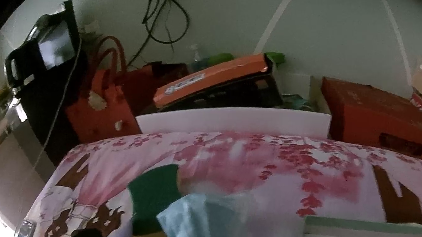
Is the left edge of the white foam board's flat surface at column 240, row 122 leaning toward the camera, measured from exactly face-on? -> no
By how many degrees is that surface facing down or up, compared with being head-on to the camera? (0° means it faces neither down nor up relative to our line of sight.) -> down by 15°
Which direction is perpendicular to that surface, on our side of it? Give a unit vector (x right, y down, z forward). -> [-0.34, 0.25, -0.91]
